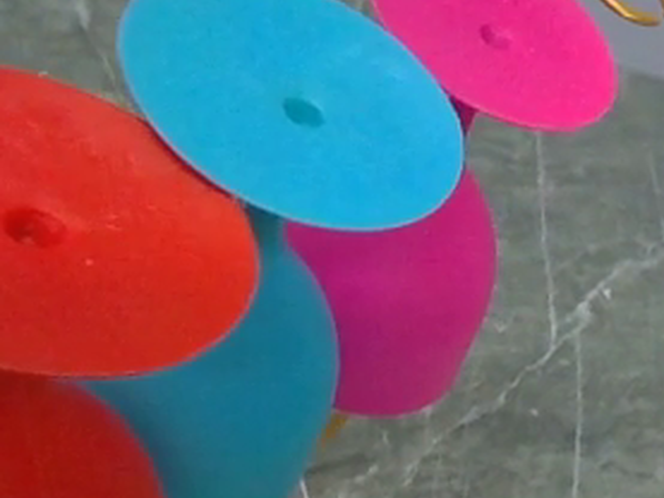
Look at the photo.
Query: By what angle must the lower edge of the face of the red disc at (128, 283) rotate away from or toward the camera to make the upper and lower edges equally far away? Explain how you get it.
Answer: Normal (right, down, forward): x=0.23, y=-0.73, z=-0.64
Result: Turn it away from the camera by 45 degrees.
